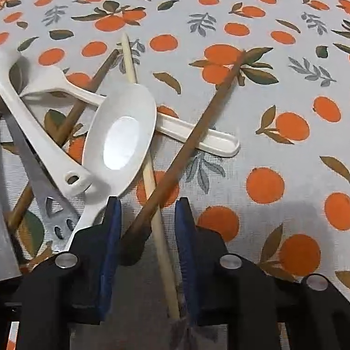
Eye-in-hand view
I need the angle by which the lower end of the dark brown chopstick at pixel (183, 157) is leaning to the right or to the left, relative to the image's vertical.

Left by 32 degrees

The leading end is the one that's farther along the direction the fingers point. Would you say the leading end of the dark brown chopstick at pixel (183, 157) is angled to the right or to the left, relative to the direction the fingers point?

Right

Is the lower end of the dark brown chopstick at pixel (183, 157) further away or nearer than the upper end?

Nearer

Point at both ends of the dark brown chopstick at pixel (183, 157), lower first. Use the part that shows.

(116, 260) and (245, 52)

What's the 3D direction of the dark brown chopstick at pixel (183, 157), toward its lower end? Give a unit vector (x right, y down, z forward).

(-0.48, 0.78, -0.40)

